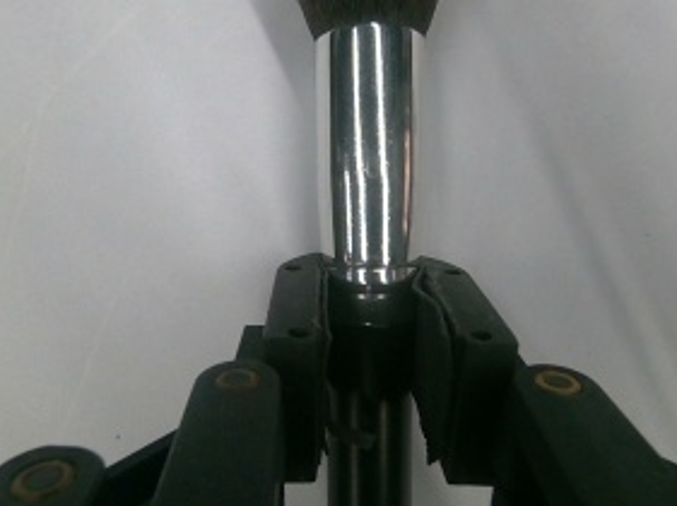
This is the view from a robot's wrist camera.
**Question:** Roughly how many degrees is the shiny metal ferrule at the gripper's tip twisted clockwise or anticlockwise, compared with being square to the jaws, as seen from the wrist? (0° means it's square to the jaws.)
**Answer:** 3 deg anticlockwise.

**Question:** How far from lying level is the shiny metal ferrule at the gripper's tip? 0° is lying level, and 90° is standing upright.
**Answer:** 2 deg.

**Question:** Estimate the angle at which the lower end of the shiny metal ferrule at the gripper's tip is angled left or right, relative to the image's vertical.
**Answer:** 2 deg right.

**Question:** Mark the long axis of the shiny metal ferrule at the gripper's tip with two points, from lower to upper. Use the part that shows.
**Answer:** x=372, y=283 and x=361, y=23

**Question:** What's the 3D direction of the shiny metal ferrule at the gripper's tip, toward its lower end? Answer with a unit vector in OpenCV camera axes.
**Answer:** (0.05, 1.00, 0.07)

